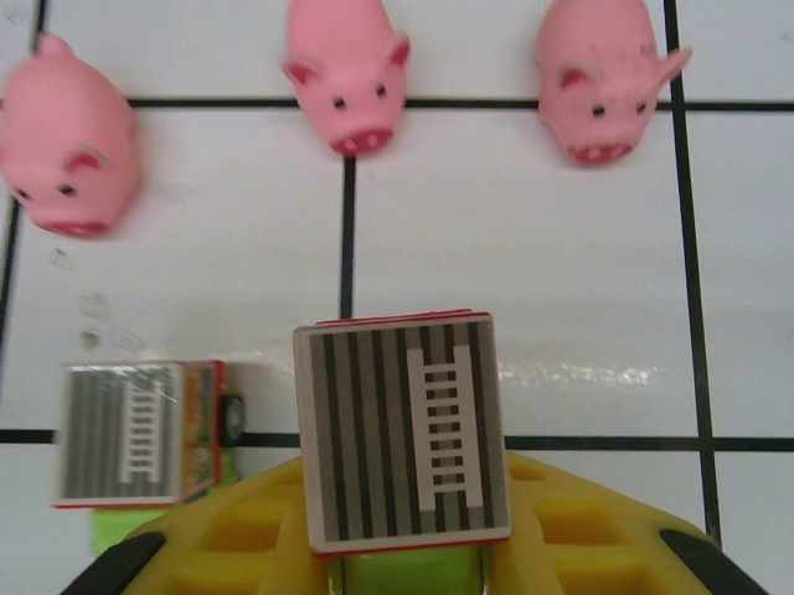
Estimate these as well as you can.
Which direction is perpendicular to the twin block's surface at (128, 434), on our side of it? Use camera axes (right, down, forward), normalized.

(0.00, -0.15, -0.99)

